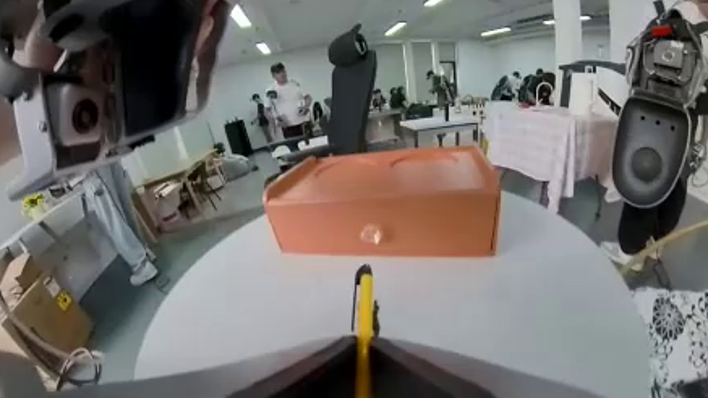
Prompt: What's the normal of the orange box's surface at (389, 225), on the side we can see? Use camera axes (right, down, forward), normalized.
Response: [-0.29, 0.42, -0.86]

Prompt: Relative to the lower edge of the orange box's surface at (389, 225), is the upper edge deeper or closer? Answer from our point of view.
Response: Closer.

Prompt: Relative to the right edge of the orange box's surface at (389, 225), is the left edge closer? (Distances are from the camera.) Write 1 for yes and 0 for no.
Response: 0

